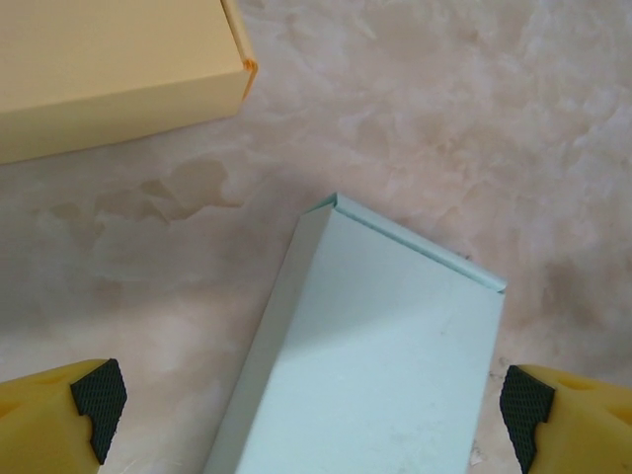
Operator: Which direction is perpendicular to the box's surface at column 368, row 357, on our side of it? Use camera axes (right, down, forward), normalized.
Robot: [0.38, -0.12, -0.92]
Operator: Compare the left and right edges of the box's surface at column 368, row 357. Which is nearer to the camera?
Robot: The left edge
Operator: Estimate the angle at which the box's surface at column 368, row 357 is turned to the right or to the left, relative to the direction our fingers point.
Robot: 25 degrees to the right
